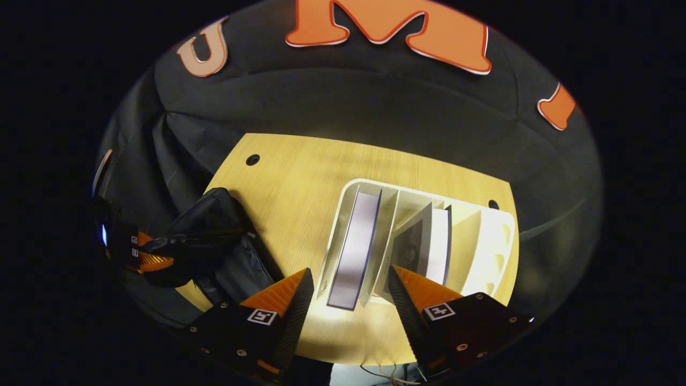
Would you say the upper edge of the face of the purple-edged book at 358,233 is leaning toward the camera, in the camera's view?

No

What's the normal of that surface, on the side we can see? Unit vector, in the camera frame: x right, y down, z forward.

(-0.13, -0.48, -0.87)

